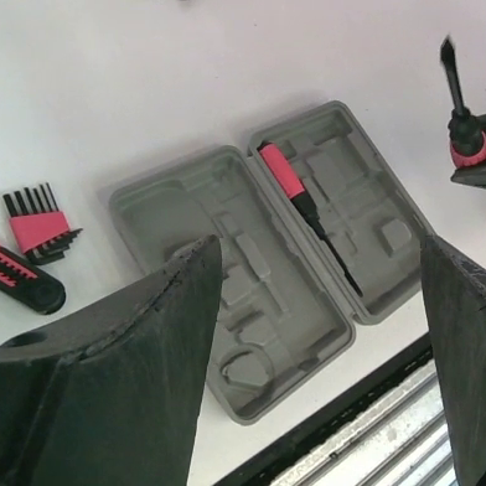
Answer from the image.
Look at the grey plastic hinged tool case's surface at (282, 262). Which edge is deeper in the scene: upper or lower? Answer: upper
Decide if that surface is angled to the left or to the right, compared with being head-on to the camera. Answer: right
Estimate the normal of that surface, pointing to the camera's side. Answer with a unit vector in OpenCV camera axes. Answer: (0.22, -0.30, -0.93)
